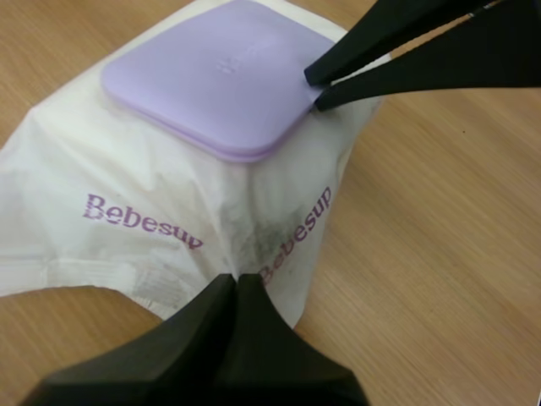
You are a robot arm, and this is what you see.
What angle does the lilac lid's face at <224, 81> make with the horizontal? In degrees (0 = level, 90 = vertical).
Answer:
4°
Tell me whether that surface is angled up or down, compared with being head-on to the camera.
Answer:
up
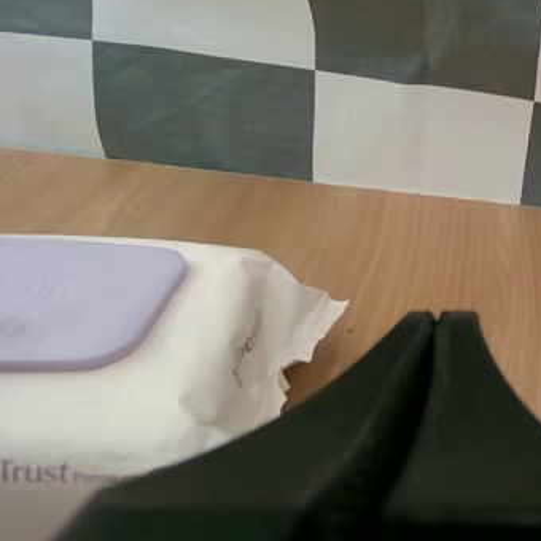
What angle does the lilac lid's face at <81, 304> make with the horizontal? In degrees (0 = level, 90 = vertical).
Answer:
3°
